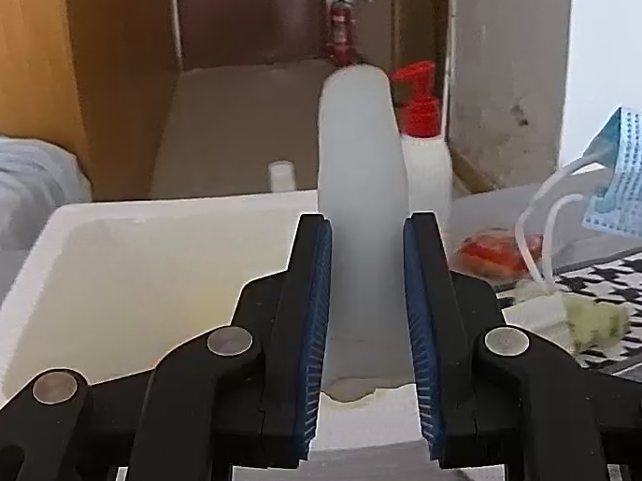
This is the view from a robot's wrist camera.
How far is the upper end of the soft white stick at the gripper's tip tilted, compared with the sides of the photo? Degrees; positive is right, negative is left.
-3
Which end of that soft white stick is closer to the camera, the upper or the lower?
lower
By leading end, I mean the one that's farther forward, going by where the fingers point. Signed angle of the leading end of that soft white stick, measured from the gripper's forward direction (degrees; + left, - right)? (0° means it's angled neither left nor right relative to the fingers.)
3
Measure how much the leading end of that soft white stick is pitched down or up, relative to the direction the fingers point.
36 deg up
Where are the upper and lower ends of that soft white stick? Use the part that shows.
(357, 64) and (375, 400)
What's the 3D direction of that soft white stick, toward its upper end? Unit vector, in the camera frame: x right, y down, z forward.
x=-0.01, y=-0.92, z=0.39
